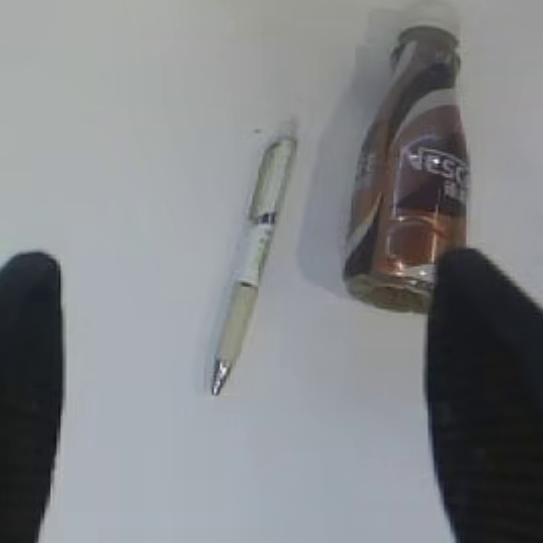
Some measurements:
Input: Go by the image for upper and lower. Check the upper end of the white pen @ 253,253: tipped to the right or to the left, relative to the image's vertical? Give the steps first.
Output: Ends: upper 288,119; lower 216,395
Result: To the right.
